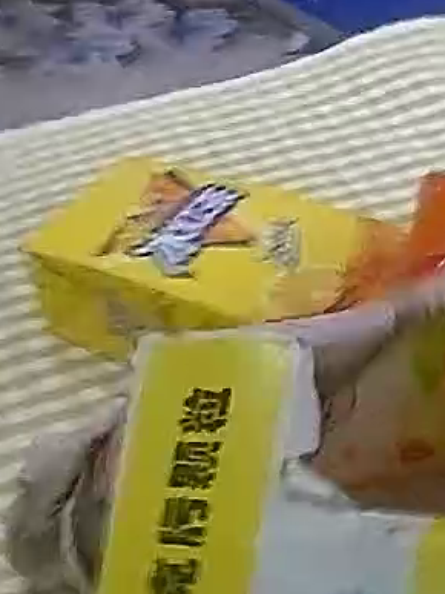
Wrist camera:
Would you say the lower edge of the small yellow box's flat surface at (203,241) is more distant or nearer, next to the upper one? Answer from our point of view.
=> nearer
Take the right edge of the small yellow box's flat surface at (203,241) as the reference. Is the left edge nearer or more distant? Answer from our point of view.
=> more distant
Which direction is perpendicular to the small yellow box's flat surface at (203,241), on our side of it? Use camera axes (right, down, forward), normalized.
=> [-0.15, -0.76, -0.63]
